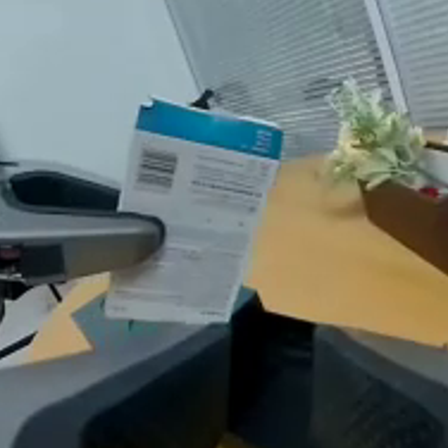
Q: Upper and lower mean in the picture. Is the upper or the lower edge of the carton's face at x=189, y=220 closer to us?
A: upper
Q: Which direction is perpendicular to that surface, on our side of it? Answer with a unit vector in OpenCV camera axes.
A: x=0.06, y=0.42, z=-0.91
